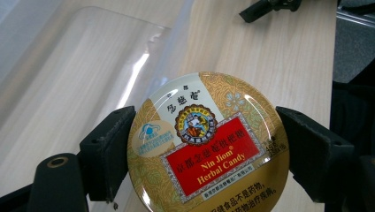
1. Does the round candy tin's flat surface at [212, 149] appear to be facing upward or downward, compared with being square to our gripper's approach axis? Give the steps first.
Normal (right, down, forward): x=0.02, y=-0.15, z=-0.99
Fingers: x=0.00, y=-0.30, z=0.95
Result: upward
